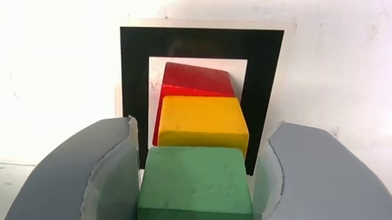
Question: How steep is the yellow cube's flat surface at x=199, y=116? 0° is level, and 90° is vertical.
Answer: 89°

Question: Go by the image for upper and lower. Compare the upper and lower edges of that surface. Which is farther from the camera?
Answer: upper

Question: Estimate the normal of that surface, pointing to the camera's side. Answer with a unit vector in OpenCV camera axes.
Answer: [0.06, -0.89, -0.45]

